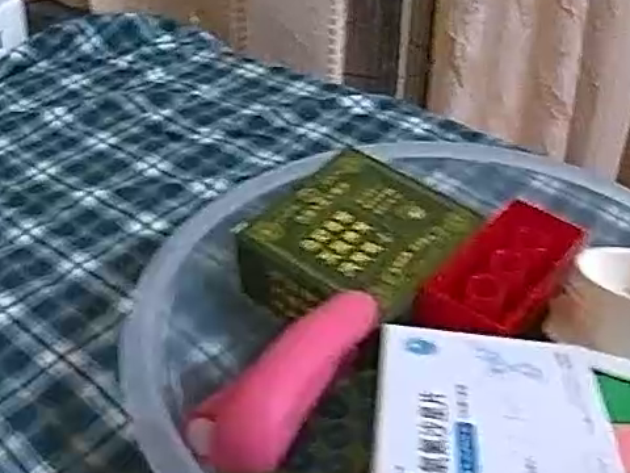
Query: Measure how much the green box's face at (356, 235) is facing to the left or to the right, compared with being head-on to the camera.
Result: 0 deg
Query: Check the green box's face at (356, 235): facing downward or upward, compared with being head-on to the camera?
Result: upward
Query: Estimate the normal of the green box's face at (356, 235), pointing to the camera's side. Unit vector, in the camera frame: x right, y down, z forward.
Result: (-0.03, -0.71, -0.70)
